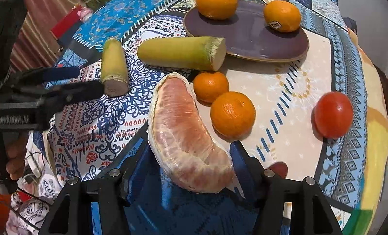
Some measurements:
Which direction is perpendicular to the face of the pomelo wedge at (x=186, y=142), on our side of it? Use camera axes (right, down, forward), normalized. (0.25, -0.45, -0.86)
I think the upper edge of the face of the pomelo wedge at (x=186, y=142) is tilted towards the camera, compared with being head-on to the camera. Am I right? No.
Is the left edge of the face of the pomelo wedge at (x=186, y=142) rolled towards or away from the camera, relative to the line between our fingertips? Towards.
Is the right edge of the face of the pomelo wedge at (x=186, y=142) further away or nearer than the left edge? Further away.
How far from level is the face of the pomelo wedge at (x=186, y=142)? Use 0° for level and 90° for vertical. 18°.
